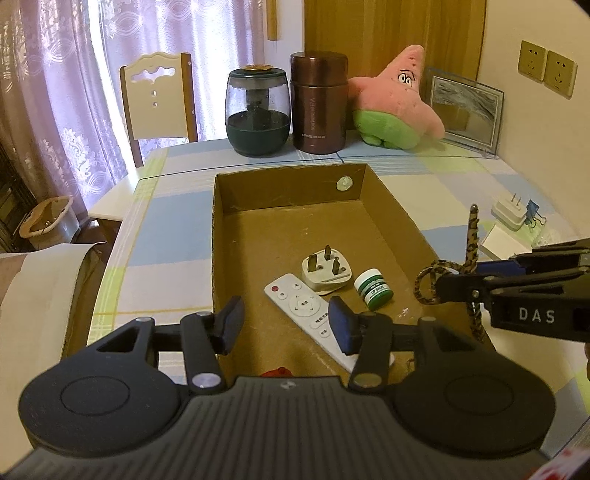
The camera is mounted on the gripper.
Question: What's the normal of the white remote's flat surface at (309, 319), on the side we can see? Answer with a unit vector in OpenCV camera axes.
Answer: (-0.01, -0.75, -0.66)

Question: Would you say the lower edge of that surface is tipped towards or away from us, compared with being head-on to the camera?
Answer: Towards.

